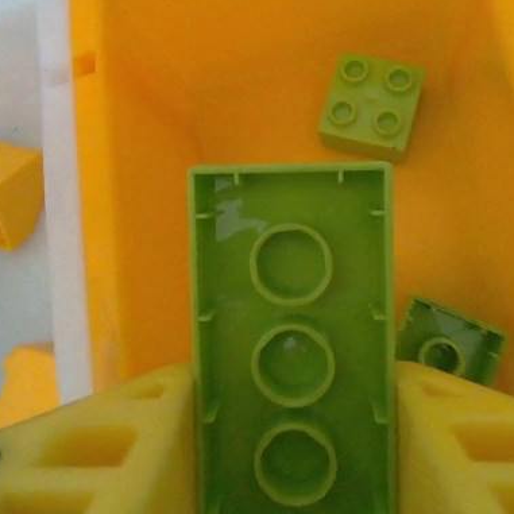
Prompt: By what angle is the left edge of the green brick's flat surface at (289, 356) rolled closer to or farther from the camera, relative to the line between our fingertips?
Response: farther from the camera by 5 degrees

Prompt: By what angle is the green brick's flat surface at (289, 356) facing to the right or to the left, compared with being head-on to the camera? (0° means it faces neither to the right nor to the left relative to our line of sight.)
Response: to the left by 6 degrees

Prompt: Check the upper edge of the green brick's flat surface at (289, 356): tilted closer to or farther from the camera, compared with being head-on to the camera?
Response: closer to the camera

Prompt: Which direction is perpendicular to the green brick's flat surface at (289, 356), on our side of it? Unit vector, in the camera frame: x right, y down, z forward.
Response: (-0.16, 0.08, -0.98)

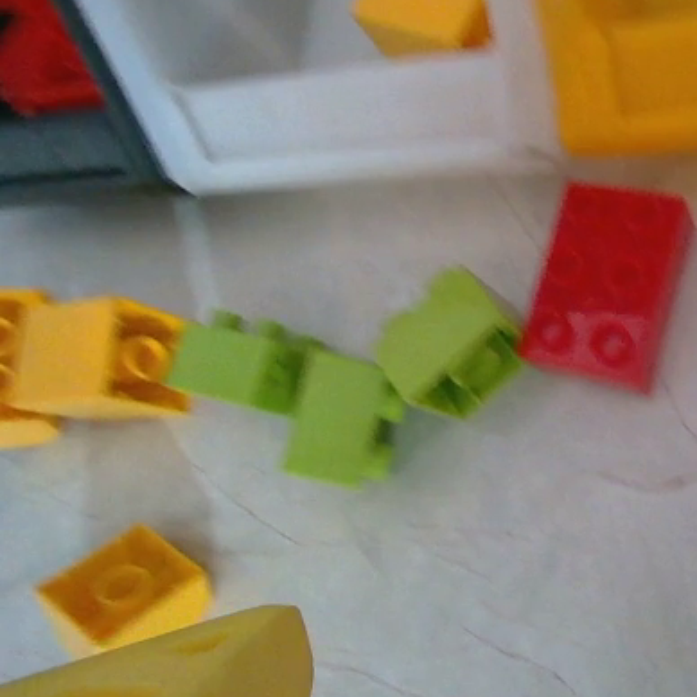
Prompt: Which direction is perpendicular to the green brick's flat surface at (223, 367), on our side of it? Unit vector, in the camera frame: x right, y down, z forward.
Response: (-0.56, -0.24, -0.79)

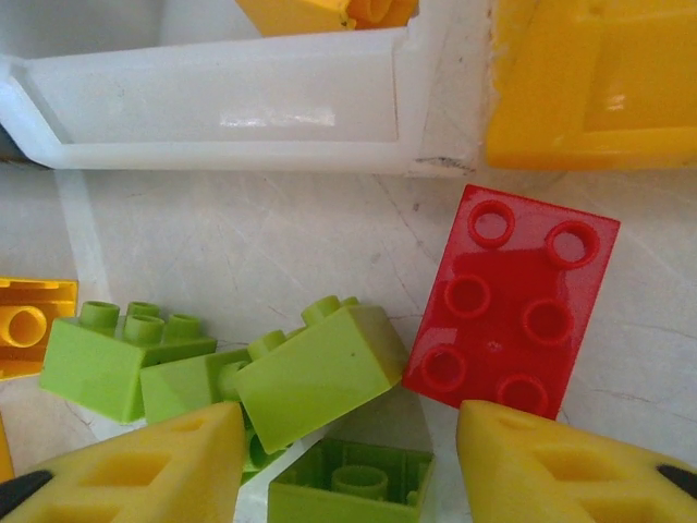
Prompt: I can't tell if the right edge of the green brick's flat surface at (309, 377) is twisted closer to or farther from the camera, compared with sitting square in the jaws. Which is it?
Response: closer to the camera

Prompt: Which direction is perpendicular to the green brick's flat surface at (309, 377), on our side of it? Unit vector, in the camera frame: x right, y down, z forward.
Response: (-0.30, -0.10, -0.95)

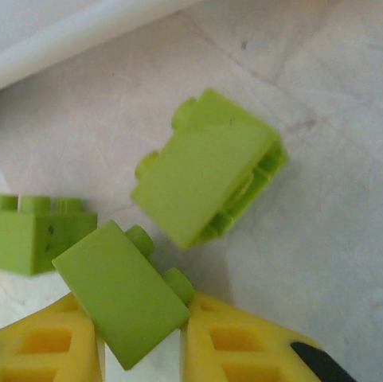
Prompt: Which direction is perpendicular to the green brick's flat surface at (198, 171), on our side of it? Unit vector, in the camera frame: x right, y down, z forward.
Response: (-0.33, -0.06, -0.94)

